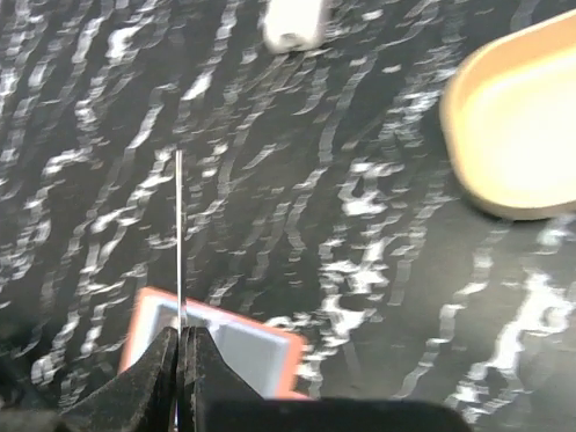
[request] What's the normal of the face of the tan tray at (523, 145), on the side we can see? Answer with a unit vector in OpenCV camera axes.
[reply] (-0.34, -0.22, -0.92)
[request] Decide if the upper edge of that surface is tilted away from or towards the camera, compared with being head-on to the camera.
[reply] away from the camera
